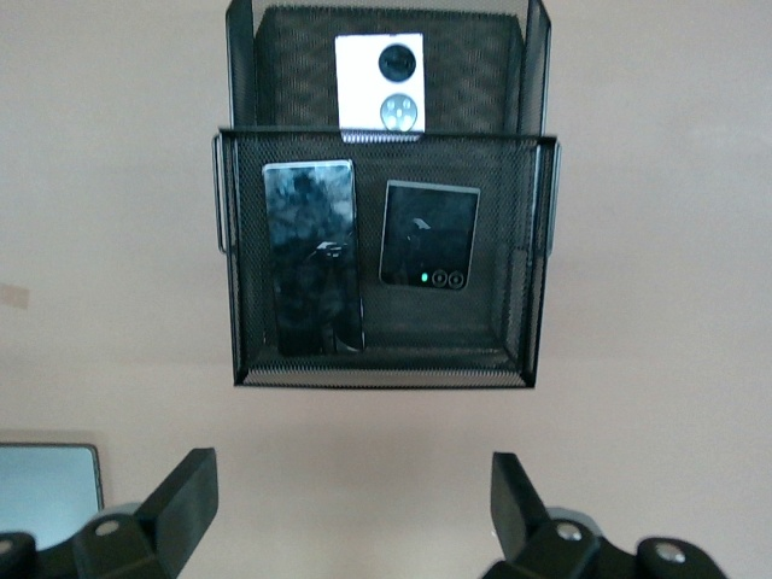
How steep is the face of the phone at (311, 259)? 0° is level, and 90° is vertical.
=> 4°
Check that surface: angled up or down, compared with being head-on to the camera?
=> down
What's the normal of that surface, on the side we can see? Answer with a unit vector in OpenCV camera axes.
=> (-0.04, 0.23, -0.97)
